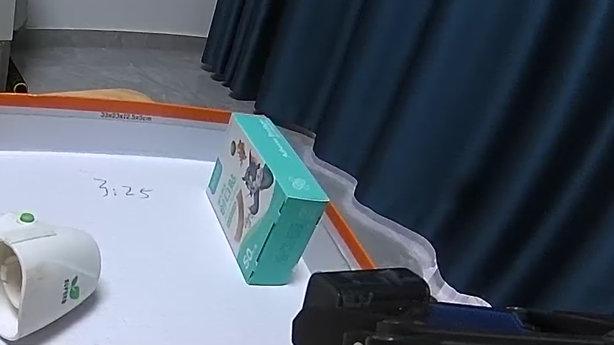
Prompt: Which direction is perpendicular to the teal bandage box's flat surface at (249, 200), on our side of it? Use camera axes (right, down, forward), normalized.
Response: x=-0.82, y=-0.11, z=-0.56

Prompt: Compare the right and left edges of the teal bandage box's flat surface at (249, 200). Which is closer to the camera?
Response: the right edge

